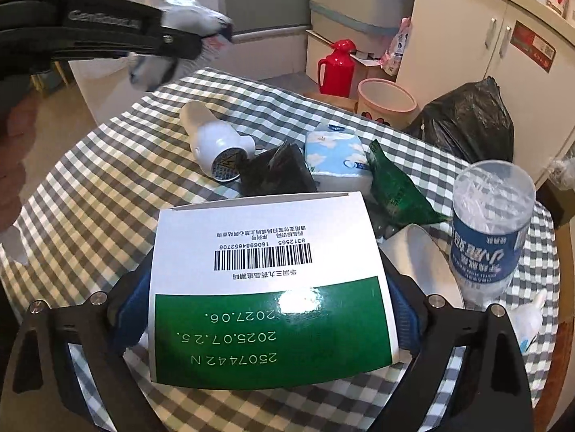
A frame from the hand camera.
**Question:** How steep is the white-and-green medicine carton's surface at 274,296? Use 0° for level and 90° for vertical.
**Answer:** 1°

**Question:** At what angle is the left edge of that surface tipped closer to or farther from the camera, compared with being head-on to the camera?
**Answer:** 0°

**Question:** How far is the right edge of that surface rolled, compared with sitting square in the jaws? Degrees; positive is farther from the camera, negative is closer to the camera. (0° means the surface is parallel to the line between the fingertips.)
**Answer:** -1

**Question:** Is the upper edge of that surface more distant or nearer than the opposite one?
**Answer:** more distant

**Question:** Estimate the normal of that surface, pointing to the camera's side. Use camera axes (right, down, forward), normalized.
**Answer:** (0.05, -0.49, -0.87)

